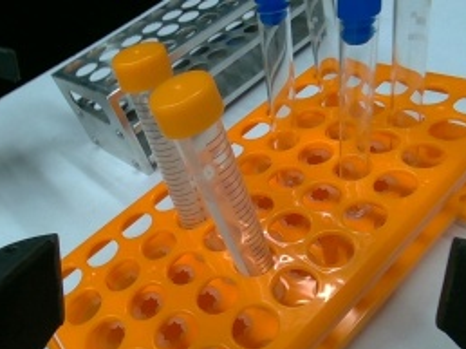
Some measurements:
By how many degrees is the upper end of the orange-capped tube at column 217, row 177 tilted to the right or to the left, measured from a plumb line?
Left by 2 deg.
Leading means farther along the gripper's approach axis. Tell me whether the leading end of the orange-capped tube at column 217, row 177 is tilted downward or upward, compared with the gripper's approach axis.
Down.
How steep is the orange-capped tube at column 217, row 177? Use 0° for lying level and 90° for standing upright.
88 deg.
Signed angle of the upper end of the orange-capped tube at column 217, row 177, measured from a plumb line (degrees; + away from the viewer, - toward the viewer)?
1
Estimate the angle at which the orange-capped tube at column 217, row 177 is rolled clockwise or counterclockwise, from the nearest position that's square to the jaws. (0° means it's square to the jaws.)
CCW by 21 deg.
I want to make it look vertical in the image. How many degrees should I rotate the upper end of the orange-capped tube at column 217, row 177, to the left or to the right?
Turn it right by 22 deg.
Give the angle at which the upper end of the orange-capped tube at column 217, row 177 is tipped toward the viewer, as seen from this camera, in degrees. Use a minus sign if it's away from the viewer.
41
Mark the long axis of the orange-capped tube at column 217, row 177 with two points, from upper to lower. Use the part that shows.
column 175, row 75 and column 258, row 275
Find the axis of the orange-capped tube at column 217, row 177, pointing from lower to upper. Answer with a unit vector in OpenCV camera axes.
(-0.28, -0.74, -0.62)
